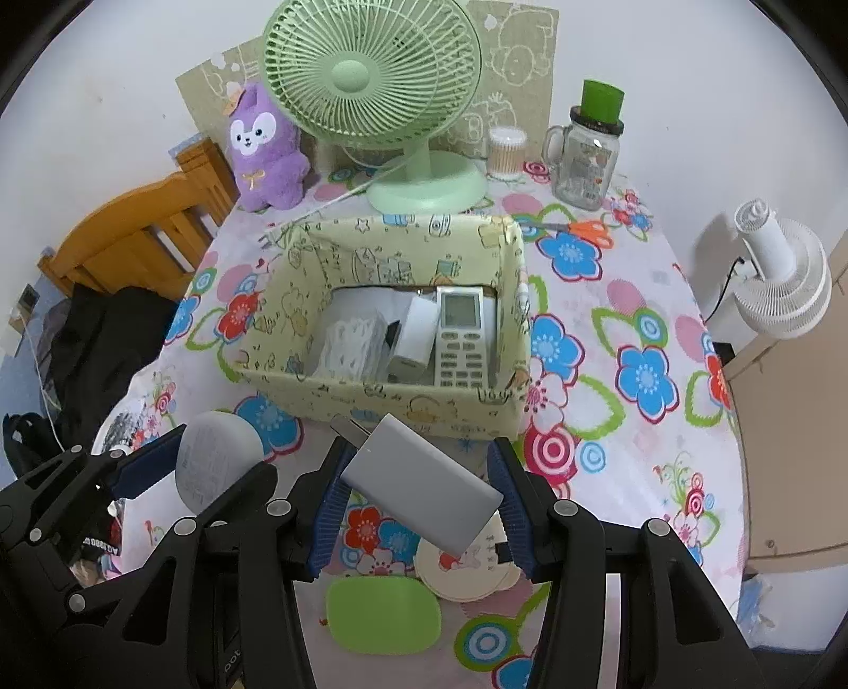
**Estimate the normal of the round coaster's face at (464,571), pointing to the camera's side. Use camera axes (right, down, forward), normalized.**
x=-0.08, y=-0.51, z=-0.86

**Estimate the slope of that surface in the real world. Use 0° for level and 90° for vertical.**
1°

